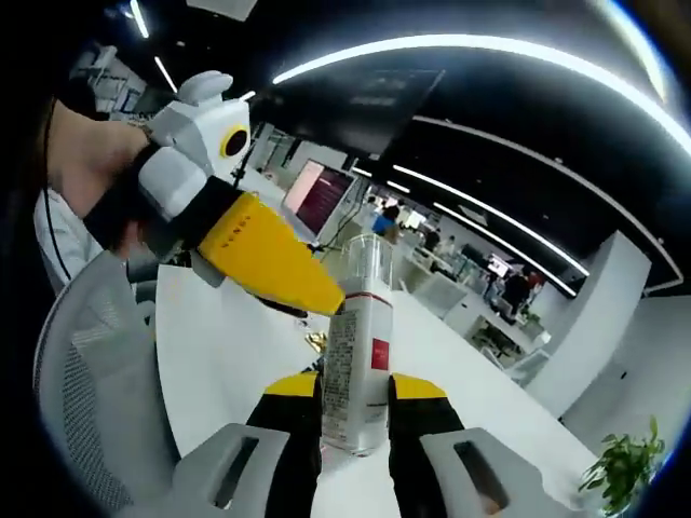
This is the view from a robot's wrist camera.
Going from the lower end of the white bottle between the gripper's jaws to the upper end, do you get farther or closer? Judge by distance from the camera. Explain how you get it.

Ends: upper <372, 230>; lower <346, 455>
Axis, lower to upper (right, down, forward): (0.14, -0.84, 0.52)
Result: Farther.

